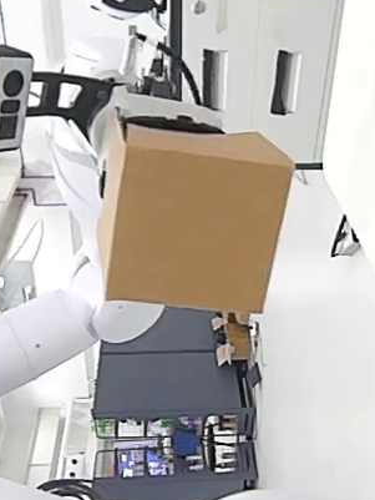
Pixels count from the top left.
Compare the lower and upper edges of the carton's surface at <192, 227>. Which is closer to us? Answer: the upper edge
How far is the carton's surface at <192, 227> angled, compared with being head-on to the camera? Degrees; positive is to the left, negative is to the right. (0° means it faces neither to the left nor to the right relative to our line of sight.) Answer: -9
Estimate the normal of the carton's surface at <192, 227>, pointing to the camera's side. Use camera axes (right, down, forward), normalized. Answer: [0.14, 0.44, -0.88]
